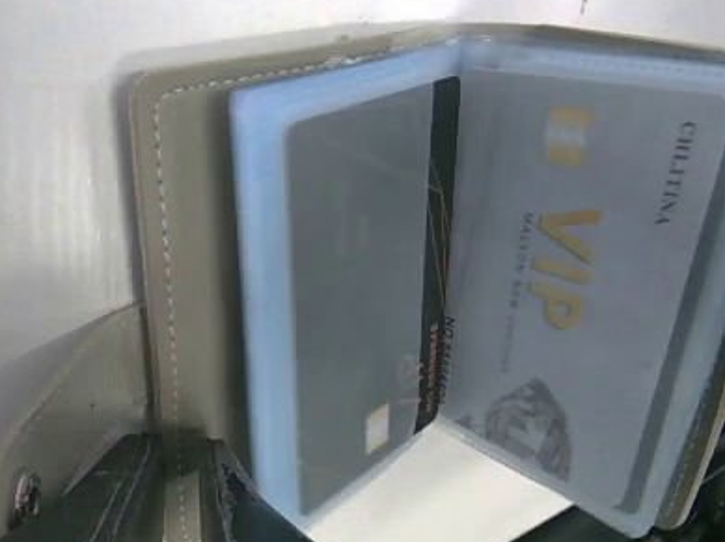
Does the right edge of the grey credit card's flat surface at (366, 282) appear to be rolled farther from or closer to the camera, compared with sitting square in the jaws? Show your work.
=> Normal (right, down, forward): (0.77, 0.23, -0.60)
Line between the fingertips: (0.98, 0.02, 0.21)
Result: Farther
